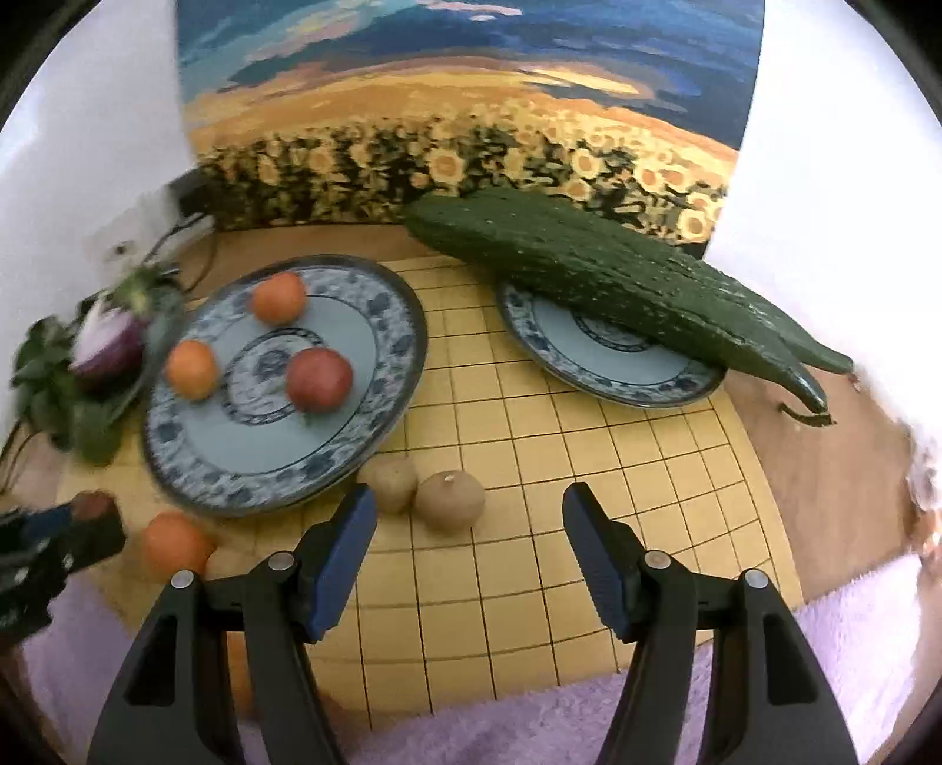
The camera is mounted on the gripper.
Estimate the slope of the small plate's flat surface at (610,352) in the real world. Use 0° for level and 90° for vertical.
1°
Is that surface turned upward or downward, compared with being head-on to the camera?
up
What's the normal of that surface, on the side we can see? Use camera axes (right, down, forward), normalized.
x=0.02, y=-0.62, z=-0.78
